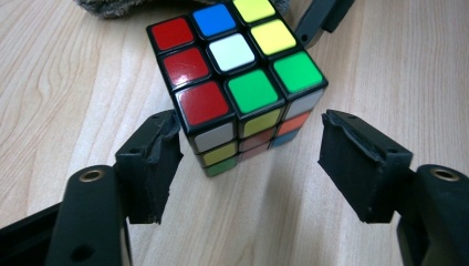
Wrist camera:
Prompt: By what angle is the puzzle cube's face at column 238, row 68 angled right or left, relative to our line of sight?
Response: Right by 1°.

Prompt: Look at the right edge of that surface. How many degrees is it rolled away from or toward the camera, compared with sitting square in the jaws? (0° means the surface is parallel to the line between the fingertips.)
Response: 0°.

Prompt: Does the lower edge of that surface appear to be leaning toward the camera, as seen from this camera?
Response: Yes.

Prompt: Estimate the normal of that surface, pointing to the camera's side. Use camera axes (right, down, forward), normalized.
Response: [0.00, -0.37, -0.93]

